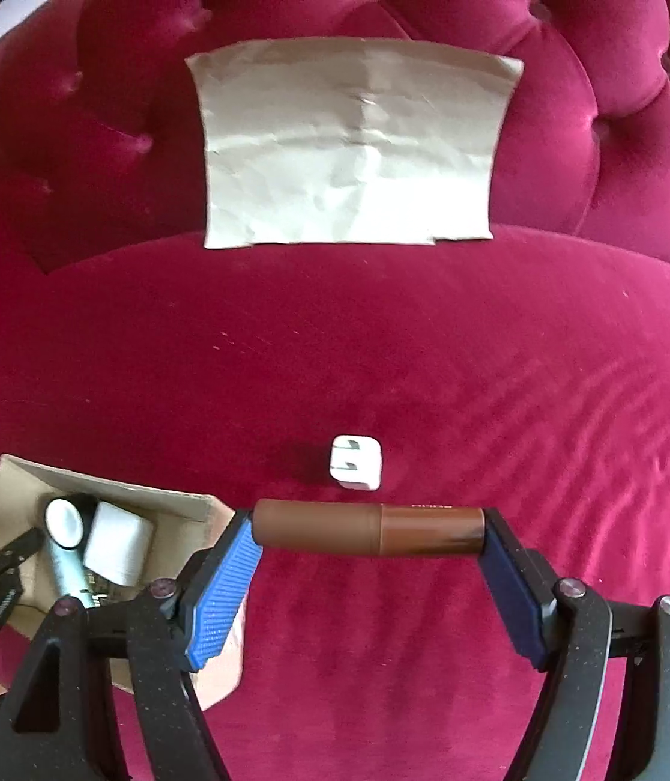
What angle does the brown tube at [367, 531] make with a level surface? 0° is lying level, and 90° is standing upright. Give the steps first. Ends: right [485, 532]; left [250, 521]
Axis, left to right (right, down, forward): x=0.98, y=0.01, z=-0.18
Up: x=-0.11, y=-0.47, z=-0.87
Result: 3 degrees
